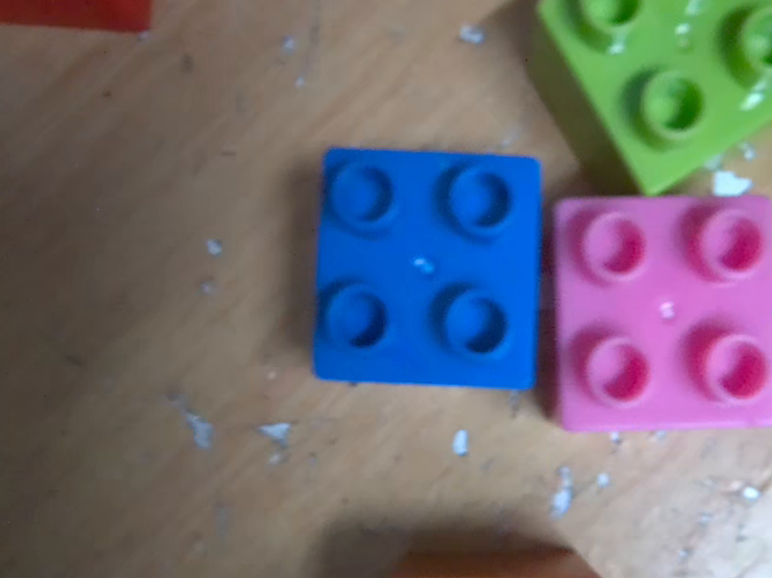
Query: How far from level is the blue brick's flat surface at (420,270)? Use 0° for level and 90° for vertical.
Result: 3°
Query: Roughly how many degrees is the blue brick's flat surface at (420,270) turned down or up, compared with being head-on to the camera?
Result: up by 7°
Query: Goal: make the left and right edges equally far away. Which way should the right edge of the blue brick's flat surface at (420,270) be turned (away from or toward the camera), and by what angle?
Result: turn it away from the camera by 7°
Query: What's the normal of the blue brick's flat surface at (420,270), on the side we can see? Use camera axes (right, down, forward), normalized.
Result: x=-0.17, y=-0.10, z=-0.98
